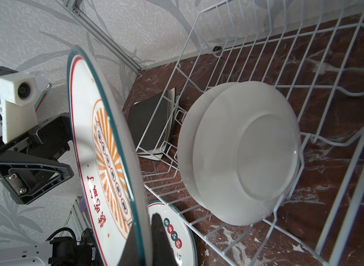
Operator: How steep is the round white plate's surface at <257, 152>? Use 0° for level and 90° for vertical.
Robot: 67°.
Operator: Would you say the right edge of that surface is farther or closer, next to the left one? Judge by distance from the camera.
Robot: Farther.
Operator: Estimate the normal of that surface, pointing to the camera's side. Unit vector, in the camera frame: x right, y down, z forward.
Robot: [0.48, 0.05, -0.87]
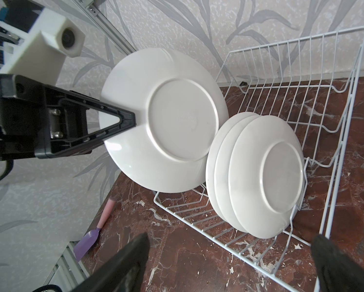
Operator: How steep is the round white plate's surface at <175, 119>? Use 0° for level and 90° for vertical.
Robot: 71°.
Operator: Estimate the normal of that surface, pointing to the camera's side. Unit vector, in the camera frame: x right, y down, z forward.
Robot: [0.37, 0.02, -0.93]
